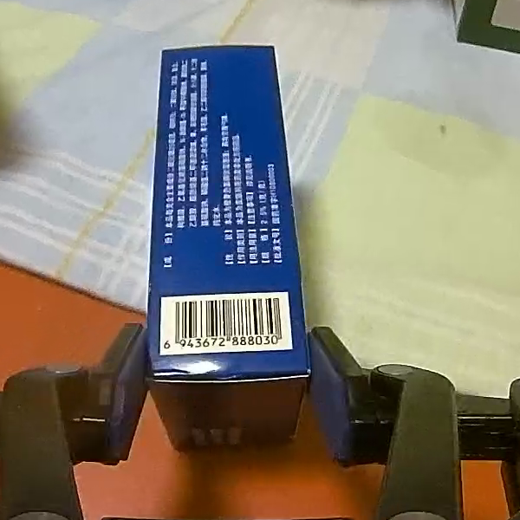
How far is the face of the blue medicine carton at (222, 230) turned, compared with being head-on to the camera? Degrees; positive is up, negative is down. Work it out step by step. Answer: Normal (right, down, forward): [0.03, -0.57, -0.82]
Result: 37
